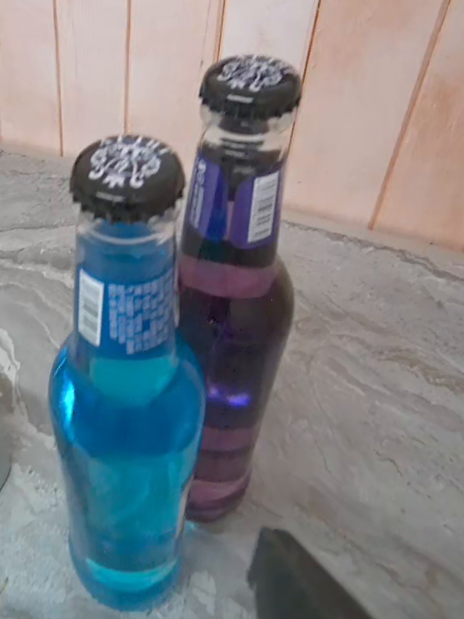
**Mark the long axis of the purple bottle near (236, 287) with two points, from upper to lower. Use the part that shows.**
(243, 56) and (229, 528)

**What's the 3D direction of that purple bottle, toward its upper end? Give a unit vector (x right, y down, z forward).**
x=0.03, y=-0.75, z=-0.66

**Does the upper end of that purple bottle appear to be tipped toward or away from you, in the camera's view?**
toward me

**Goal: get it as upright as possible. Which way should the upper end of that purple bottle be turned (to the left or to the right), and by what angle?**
turn it 4° to the right

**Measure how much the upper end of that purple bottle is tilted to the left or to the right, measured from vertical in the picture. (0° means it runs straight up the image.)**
2° to the right

